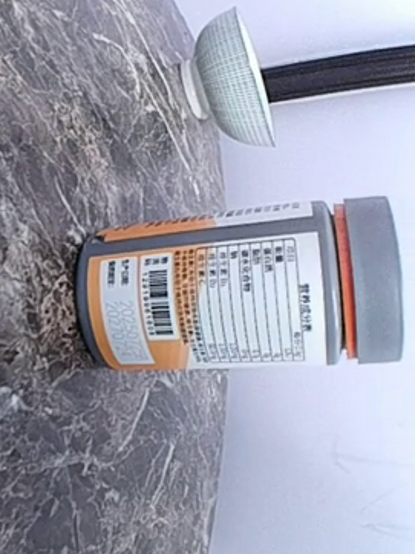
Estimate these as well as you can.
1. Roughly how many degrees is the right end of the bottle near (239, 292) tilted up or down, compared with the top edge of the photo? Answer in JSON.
{"direction": "up", "degrees": 5}
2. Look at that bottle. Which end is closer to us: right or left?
right
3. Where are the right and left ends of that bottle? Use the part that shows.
(402, 278) and (77, 307)
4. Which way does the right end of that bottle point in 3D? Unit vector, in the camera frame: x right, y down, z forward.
(0.97, -0.11, -0.21)
